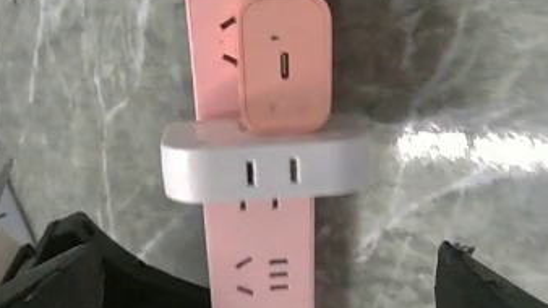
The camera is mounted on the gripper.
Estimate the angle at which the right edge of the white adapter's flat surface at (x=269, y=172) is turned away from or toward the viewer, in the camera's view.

4 degrees away

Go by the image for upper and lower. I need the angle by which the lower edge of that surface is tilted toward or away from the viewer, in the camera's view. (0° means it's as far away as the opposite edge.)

18 degrees away

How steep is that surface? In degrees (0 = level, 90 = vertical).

45 degrees

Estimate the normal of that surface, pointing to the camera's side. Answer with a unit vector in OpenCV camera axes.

x=0.07, y=0.28, z=-0.96

